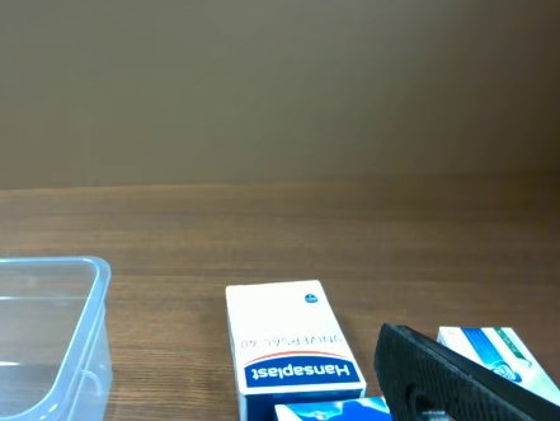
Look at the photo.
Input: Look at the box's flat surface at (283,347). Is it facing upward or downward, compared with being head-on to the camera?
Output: Up
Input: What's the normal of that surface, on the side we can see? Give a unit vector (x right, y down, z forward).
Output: [0.03, -0.88, -0.48]
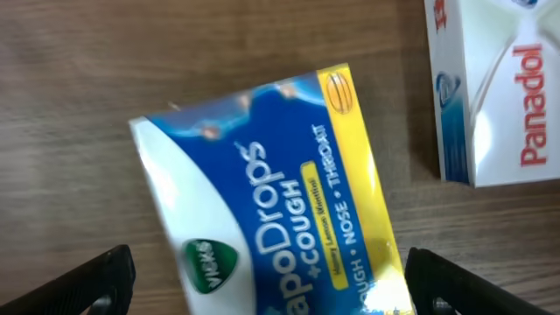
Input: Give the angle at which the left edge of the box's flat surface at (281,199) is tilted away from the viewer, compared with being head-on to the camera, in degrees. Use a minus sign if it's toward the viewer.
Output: -3
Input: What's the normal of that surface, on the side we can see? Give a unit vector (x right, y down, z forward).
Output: [0.05, 0.00, -1.00]
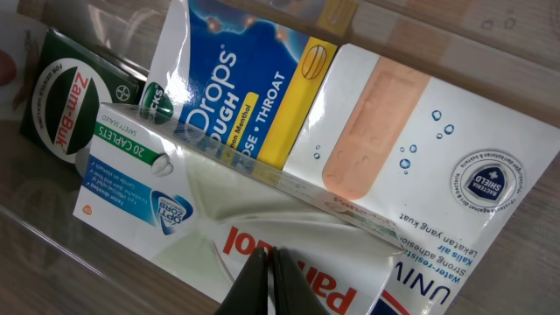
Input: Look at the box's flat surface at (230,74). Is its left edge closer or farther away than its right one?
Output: Farther away
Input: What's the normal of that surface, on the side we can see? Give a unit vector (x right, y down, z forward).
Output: [-0.23, 0.02, -0.97]
